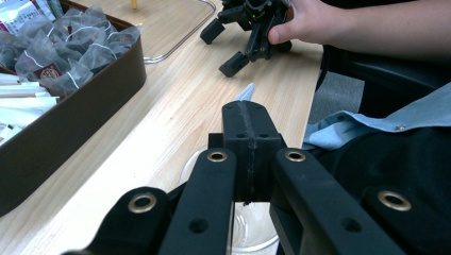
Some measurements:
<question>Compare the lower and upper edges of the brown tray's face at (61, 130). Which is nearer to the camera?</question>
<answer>the upper edge</answer>
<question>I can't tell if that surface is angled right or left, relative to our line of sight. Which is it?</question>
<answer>right</answer>
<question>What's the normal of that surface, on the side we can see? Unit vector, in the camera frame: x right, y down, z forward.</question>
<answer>x=0.91, y=0.40, z=-0.15</answer>
